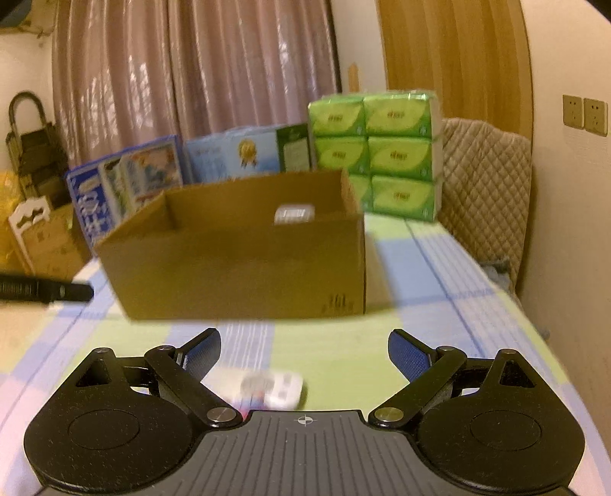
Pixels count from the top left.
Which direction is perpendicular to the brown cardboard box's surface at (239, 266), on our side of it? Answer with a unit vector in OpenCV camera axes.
x=-0.04, y=0.49, z=-0.87
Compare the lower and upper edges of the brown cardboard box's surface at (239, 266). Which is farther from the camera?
The lower edge
